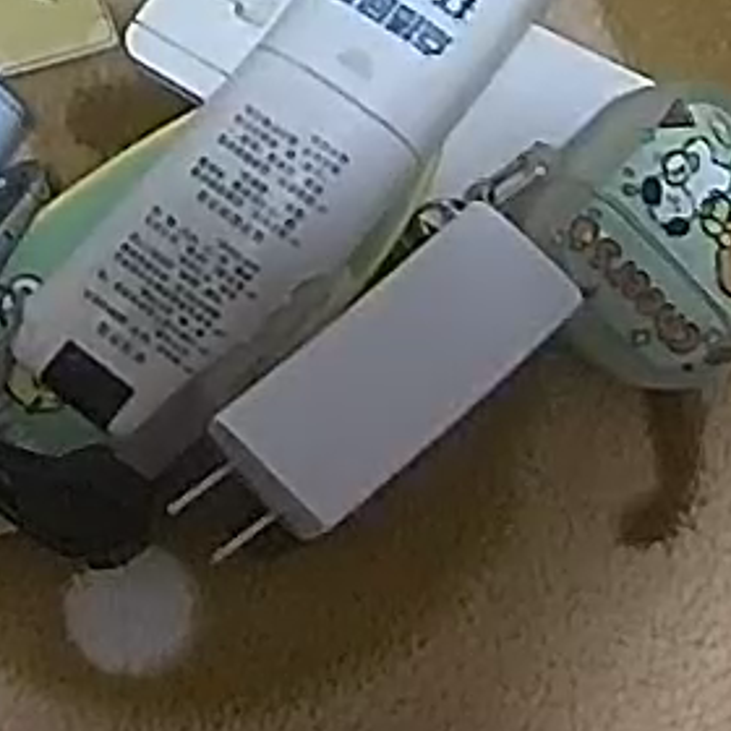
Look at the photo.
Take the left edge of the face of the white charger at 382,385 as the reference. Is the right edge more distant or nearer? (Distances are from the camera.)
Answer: more distant
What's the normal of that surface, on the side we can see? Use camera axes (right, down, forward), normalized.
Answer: [0.18, -0.17, -0.97]
